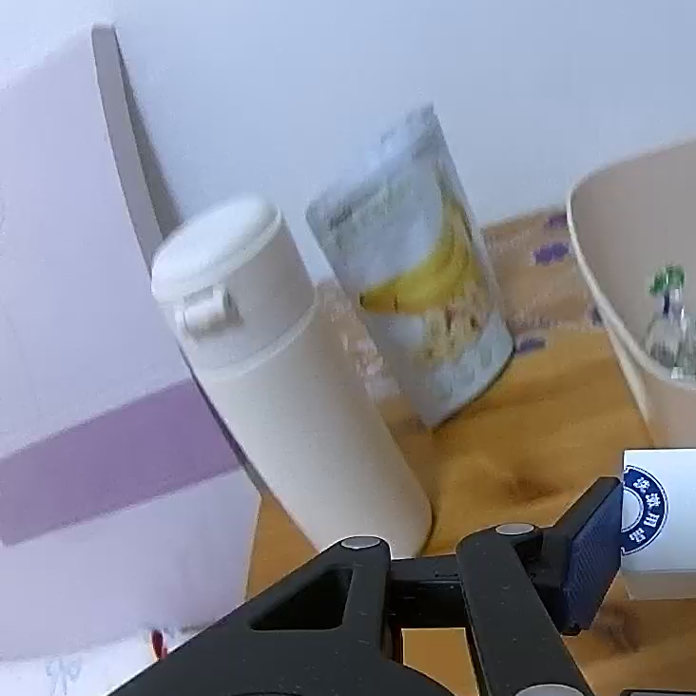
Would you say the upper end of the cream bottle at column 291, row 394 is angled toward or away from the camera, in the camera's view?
toward
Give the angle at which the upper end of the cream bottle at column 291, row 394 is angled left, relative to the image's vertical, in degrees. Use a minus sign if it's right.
30
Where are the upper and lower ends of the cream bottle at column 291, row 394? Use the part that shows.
column 199, row 213 and column 404, row 564
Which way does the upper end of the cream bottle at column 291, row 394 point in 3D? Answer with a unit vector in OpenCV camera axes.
(-0.41, -0.77, -0.49)
